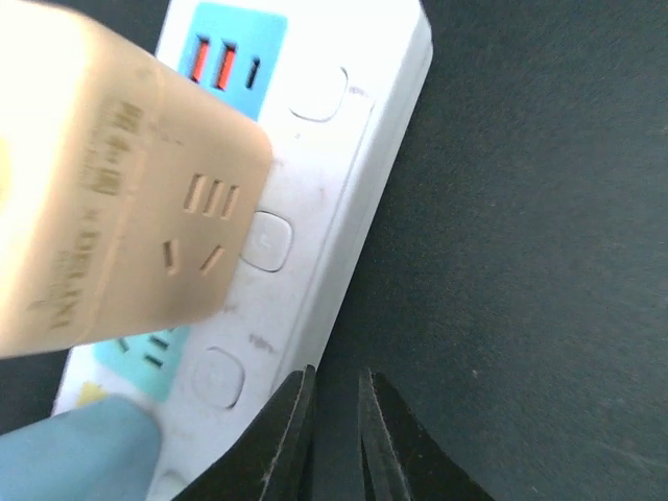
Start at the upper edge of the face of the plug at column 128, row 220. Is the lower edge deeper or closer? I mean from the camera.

Deeper.

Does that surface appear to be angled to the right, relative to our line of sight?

Yes.

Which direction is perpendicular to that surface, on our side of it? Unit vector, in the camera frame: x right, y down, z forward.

x=0.87, y=0.37, z=-0.32

